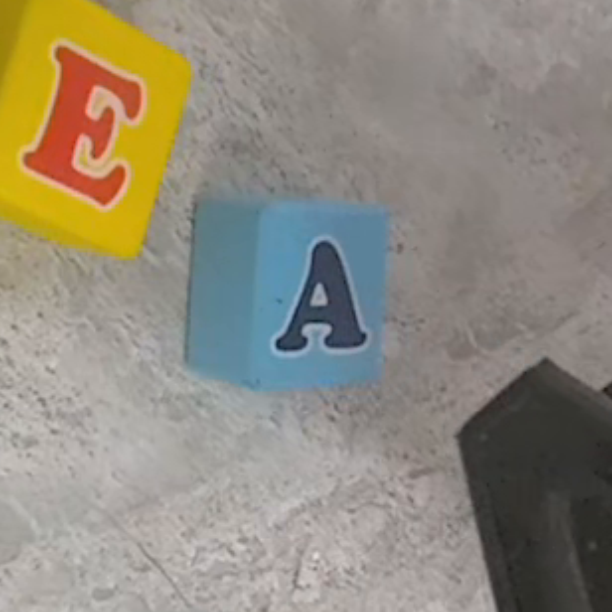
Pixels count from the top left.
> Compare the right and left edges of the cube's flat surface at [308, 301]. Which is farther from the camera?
right
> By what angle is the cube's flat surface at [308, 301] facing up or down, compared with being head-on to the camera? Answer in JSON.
{"direction": "down", "degrees": 11}
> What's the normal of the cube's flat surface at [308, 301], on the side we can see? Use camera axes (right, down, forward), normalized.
(0.64, 0.15, -0.75)
